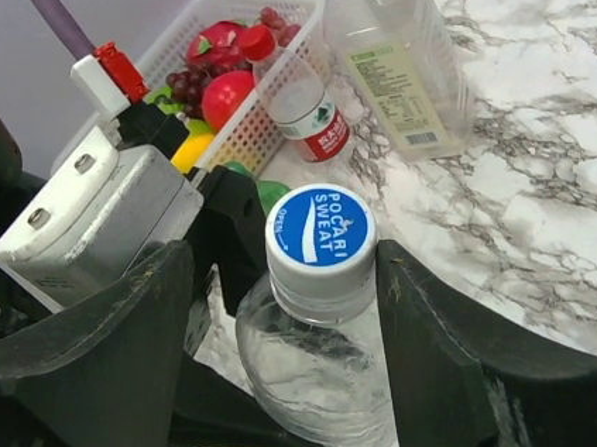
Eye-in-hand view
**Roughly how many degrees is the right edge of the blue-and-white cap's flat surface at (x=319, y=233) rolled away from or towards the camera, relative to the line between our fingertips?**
towards the camera by 3 degrees

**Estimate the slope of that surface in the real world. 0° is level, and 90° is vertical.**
25 degrees

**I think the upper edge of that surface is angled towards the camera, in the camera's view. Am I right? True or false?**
false

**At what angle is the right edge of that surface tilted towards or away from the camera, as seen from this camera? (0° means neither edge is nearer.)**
towards the camera by 3 degrees

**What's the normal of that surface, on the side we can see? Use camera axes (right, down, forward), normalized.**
(-0.07, -0.56, -0.83)

